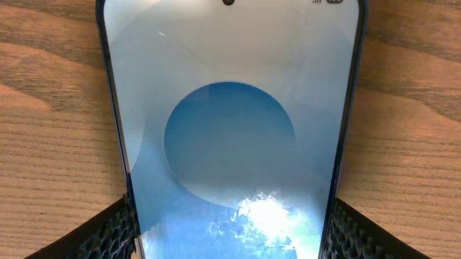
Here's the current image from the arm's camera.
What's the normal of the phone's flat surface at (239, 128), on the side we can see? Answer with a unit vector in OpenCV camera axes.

x=-0.02, y=0.33, z=-0.94

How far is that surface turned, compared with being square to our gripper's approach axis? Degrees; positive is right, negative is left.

0

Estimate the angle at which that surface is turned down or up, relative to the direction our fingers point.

7° up

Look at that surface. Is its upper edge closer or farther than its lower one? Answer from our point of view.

closer

